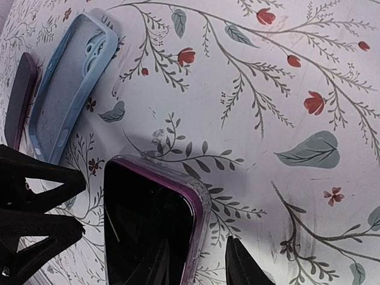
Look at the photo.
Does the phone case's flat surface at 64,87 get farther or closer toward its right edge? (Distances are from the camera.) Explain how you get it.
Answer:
Normal (right, down, forward): x=-0.40, y=0.04, z=-0.91
Result: closer
